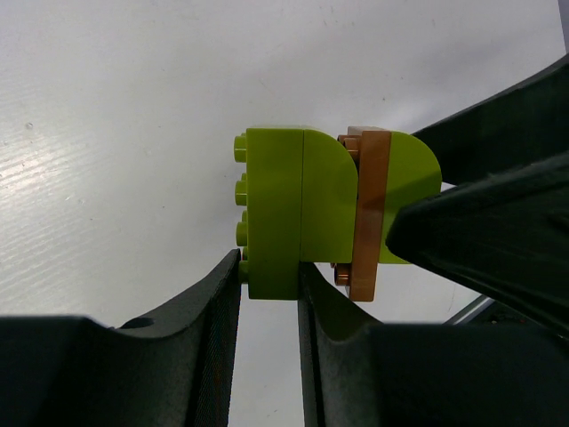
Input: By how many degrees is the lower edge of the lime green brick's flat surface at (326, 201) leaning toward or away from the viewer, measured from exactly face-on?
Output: Away by 13°
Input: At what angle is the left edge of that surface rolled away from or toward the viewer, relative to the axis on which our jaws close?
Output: Away by 2°
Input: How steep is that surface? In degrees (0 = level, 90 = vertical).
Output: 27°
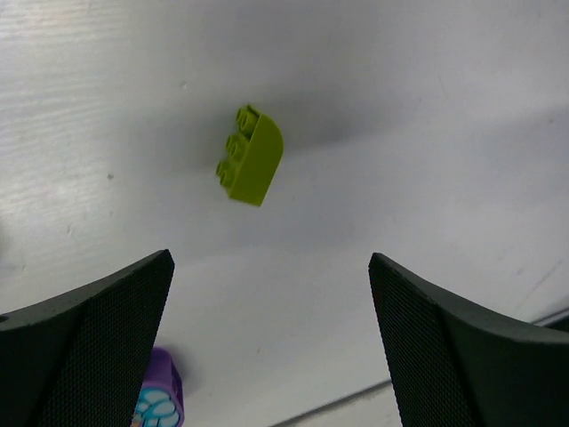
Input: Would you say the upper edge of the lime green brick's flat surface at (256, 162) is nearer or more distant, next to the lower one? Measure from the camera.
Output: Nearer
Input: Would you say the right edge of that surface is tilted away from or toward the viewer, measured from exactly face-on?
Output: Away
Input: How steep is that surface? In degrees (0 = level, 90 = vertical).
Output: 3°
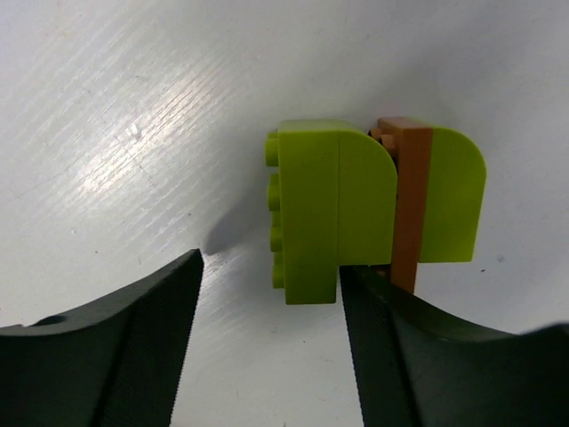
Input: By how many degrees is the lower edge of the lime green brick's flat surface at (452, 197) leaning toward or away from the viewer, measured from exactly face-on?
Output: Away by 20°
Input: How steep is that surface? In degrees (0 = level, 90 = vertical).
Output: 2°
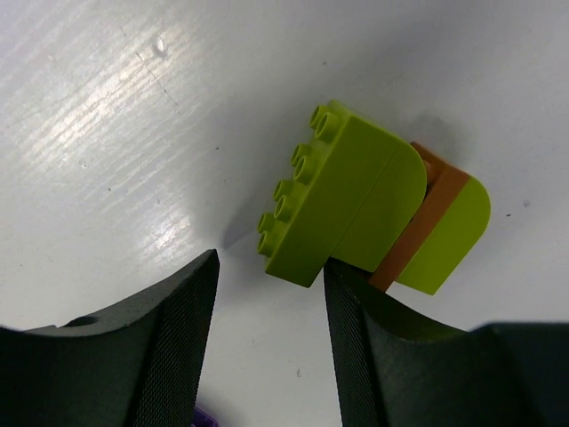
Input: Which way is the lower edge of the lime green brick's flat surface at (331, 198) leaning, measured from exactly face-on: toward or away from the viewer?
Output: Away
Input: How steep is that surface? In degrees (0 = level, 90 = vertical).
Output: 1°
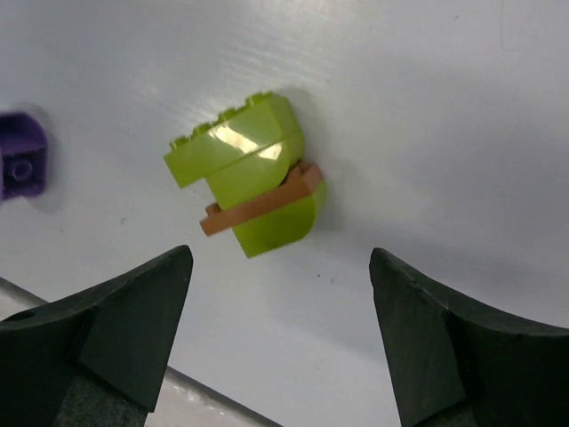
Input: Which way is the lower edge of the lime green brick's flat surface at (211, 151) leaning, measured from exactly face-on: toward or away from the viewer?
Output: Away
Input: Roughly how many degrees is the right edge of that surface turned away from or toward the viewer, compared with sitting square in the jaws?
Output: Toward by 14°
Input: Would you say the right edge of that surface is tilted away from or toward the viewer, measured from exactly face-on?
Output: Toward
